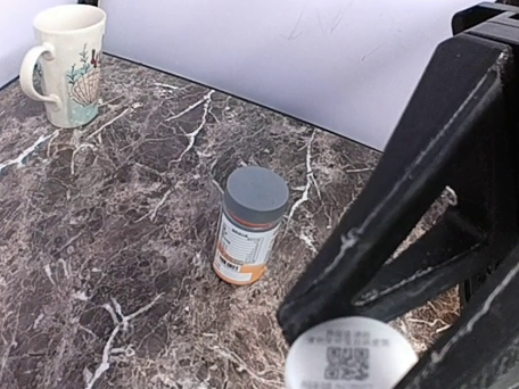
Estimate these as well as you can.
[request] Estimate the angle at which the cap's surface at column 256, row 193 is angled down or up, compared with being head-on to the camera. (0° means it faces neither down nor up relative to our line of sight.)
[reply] Up by 44°.
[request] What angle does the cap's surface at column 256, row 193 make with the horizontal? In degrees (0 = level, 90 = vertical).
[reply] 1°.
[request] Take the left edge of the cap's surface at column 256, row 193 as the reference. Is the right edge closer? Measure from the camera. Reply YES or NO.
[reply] NO
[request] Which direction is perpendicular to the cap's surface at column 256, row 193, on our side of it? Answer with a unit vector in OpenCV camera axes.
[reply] [0.20, -0.68, -0.71]
